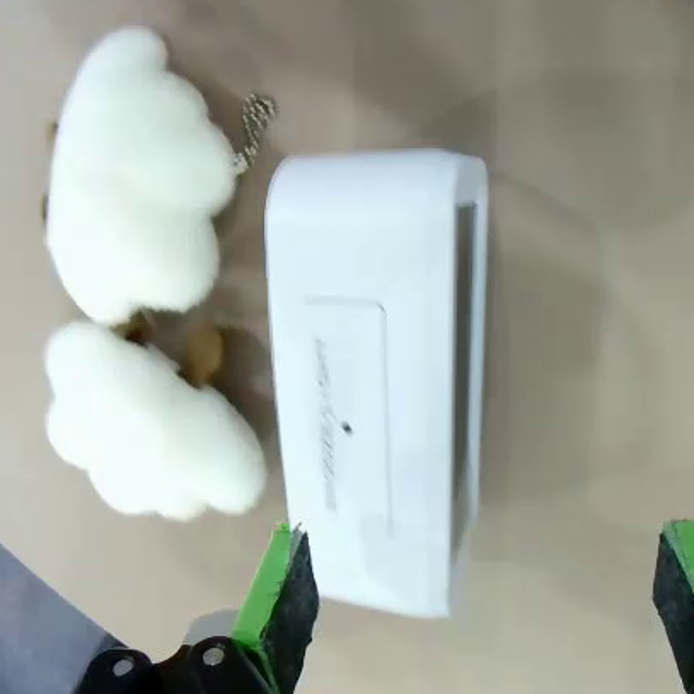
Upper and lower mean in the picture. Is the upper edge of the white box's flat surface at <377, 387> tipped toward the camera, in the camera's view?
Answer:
Yep
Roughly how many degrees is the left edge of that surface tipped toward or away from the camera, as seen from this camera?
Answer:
13° away from the camera
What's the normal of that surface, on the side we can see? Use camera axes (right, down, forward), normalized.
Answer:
(-0.25, 0.26, -0.93)
